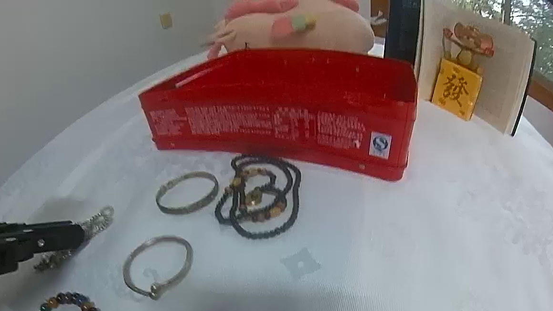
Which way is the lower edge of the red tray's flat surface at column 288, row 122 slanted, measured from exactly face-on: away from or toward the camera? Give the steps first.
Normal (right, down, forward): [-0.36, 0.46, -0.81]
Result: away
